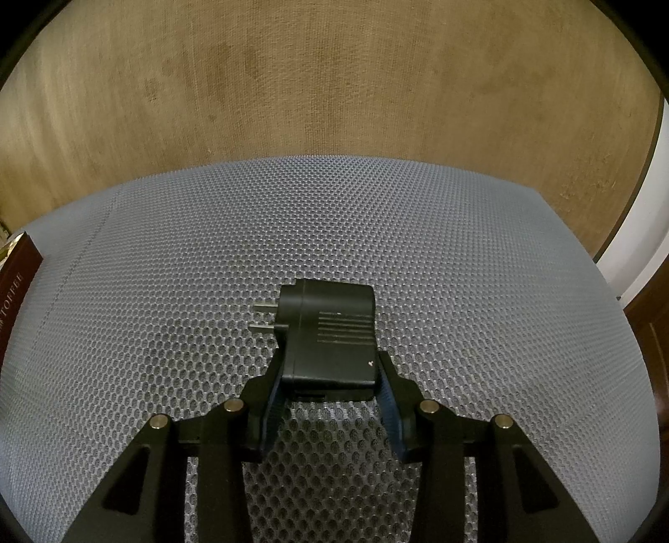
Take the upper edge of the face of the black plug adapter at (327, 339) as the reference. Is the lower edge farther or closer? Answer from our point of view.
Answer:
Closer
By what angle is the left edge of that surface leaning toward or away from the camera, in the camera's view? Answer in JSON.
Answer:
{"direction": "toward", "degrees": 2}
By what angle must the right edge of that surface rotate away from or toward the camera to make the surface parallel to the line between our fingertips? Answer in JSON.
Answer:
{"turn": "toward", "degrees": 3}
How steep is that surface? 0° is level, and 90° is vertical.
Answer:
3 degrees
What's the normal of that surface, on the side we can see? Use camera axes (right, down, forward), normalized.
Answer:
[0.05, -0.60, -0.80]
